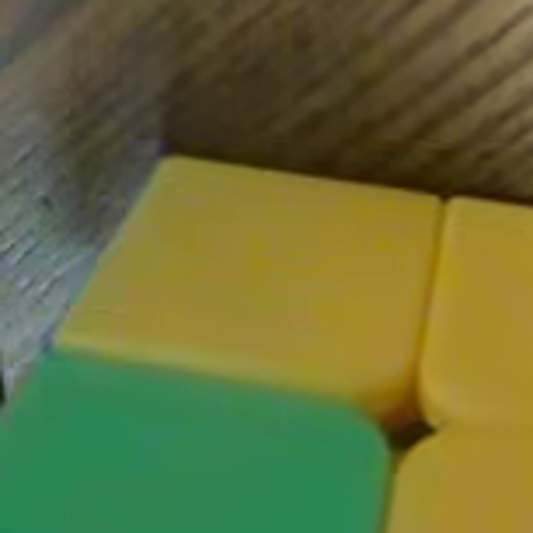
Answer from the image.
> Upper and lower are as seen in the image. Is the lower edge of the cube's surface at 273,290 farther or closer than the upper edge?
closer
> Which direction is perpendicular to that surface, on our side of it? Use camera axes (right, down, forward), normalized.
[0.05, -0.81, -0.58]
